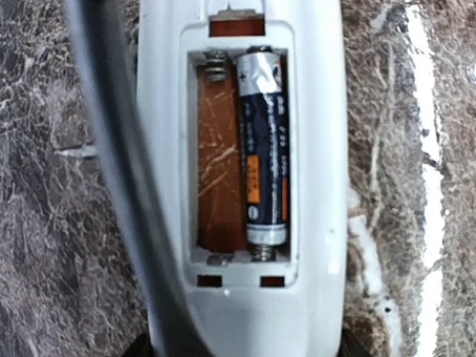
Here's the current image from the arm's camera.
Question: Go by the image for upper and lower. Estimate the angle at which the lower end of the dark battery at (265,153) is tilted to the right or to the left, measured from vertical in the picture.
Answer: to the right by 2 degrees

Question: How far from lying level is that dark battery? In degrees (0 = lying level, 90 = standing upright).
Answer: 4 degrees

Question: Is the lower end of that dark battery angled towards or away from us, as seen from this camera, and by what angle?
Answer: 0 degrees

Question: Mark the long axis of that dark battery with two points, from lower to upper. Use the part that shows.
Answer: (269,259) and (260,47)

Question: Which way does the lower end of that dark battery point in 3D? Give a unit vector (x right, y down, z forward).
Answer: [0.04, 1.00, 0.07]

